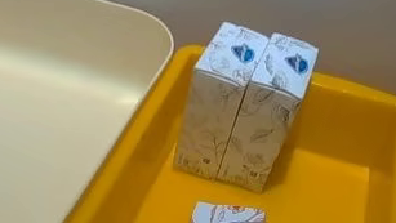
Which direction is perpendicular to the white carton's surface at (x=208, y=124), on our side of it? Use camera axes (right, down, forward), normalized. (-0.31, 0.62, -0.72)
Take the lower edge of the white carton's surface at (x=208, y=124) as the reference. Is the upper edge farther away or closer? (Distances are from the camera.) Closer.
